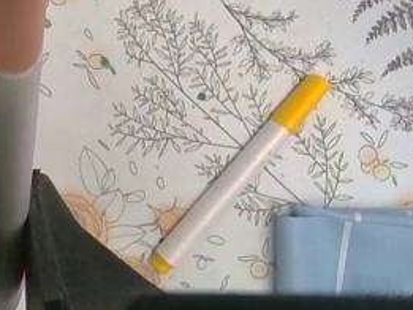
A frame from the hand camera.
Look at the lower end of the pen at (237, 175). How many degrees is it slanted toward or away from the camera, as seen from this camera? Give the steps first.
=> Ends: lower (154, 266); upper (324, 78)
Axis, upper to lower (right, down, forward): (-0.65, 0.76, -0.04)
Result: toward by 3 degrees
